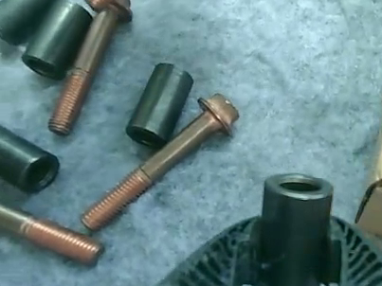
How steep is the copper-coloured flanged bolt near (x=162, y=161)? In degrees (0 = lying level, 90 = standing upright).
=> 5 deg
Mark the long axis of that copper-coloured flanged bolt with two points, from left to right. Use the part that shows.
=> (x=87, y=226) and (x=230, y=102)
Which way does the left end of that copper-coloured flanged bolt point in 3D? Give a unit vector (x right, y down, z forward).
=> x=-0.74, y=0.67, z=-0.07
